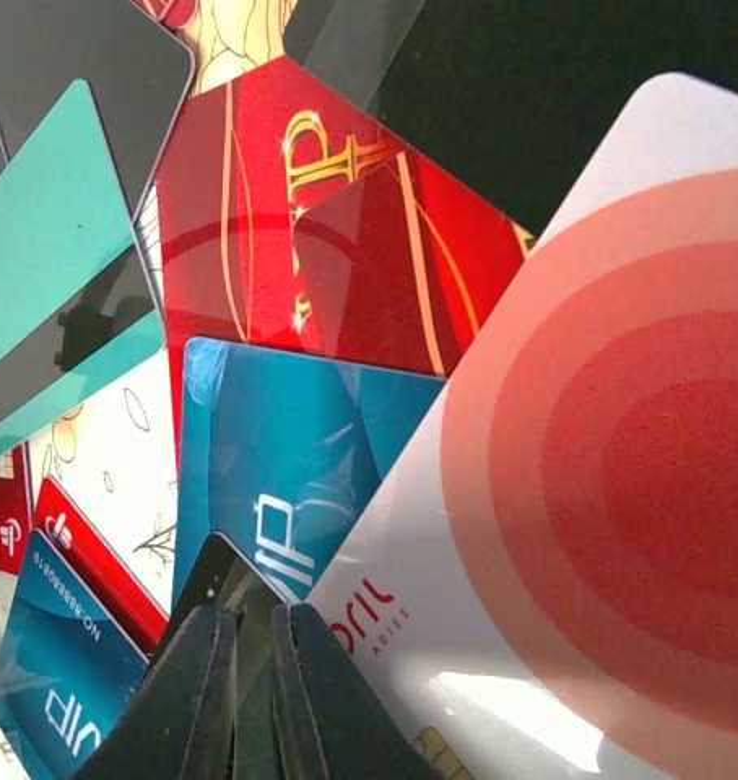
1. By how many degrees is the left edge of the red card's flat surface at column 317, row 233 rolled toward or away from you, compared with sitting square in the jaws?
43 deg away from me
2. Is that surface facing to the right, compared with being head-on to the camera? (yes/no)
No
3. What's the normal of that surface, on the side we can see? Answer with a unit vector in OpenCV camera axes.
(-0.58, 0.07, -0.81)
